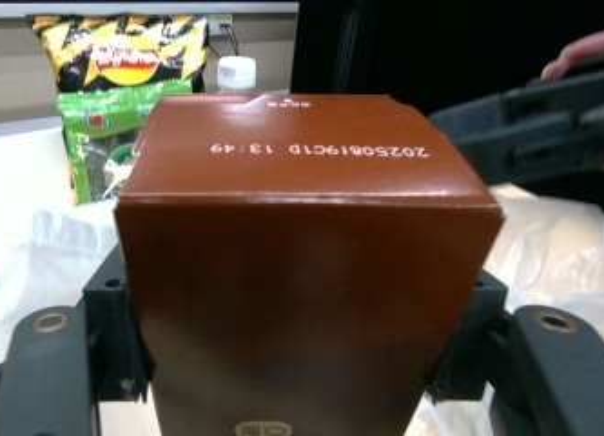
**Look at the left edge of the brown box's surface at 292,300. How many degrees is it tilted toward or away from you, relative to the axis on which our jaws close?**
Away from me by 1°

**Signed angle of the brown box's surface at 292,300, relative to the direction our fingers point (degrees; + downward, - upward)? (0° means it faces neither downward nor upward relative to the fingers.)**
20

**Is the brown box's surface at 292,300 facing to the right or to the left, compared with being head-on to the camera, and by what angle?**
To the right by 7°

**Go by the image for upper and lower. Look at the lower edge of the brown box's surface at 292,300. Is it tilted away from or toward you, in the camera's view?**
Away from me

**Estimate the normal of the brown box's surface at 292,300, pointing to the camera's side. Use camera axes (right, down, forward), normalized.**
[0.11, 0.61, -0.78]

